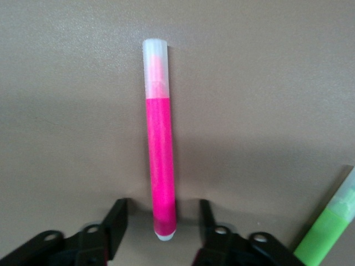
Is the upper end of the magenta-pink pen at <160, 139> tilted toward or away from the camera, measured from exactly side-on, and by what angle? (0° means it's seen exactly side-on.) 7° toward.
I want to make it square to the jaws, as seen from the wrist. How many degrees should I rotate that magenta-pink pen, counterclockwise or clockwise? Turn it 2° clockwise.
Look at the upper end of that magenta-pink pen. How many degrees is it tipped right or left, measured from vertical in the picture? 3° left.
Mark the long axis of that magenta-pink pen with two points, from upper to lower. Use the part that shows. <154, 38> and <165, 240>
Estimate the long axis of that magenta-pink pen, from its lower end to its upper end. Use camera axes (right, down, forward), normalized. [-0.05, -1.00, -0.07]
